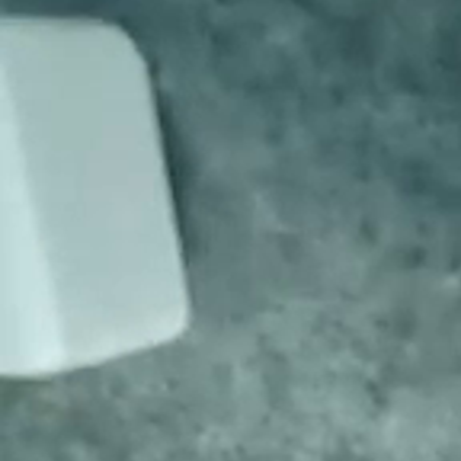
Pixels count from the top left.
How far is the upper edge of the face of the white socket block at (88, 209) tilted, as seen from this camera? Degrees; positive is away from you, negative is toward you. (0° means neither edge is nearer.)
-3
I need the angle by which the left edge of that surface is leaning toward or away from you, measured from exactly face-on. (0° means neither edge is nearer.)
Toward me by 39 degrees.
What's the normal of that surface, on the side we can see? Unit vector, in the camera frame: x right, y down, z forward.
[0.68, 0.04, -0.73]
